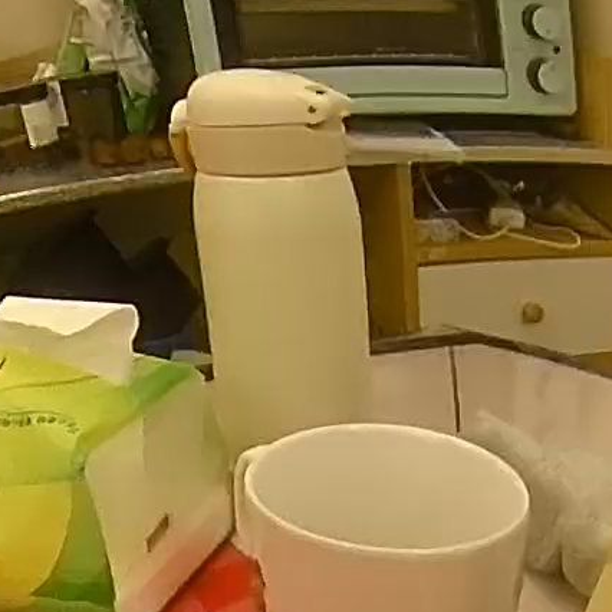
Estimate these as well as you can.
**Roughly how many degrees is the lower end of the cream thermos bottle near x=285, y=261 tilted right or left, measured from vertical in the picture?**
Right by 8 degrees.

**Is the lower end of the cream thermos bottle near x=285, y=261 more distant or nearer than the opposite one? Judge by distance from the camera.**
More distant.

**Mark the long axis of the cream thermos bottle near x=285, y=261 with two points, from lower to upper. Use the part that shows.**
x=306, y=457 and x=254, y=69

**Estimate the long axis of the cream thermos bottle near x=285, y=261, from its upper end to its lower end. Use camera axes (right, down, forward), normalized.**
[0.07, 0.98, 0.21]

